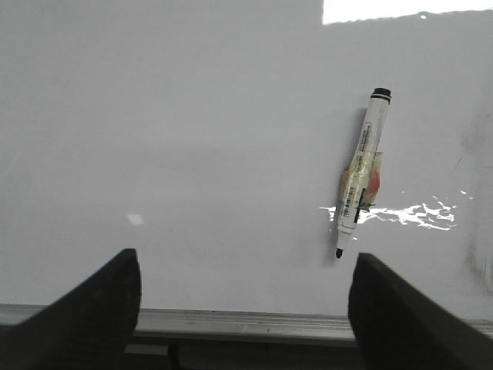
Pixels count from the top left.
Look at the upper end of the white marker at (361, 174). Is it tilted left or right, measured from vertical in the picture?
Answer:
Right
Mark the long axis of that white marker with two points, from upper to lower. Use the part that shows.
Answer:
(384, 88) and (339, 258)
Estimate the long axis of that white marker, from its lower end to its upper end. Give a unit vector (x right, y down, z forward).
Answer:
[0.26, -0.97, -0.03]
